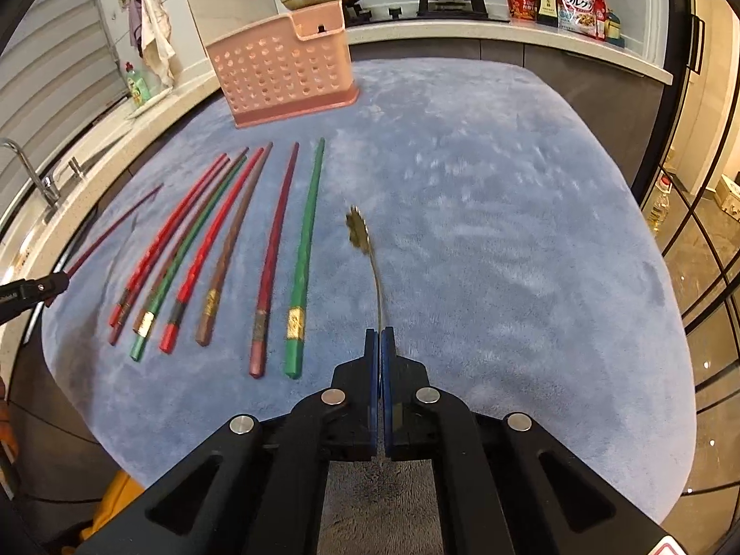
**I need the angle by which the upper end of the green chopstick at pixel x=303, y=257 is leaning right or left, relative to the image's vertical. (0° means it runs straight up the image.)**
7° right.

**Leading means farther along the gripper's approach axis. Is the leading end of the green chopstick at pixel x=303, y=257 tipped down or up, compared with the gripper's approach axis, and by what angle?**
37° up.

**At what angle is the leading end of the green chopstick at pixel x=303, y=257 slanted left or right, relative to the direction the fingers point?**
5° left.

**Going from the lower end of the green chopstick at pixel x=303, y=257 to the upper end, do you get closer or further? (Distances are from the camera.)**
Further.

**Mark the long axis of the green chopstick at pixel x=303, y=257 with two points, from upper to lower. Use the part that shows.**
x=323, y=138 and x=293, y=378

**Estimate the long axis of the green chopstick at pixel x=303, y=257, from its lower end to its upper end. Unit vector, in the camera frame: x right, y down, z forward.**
(-0.05, -0.81, 0.59)

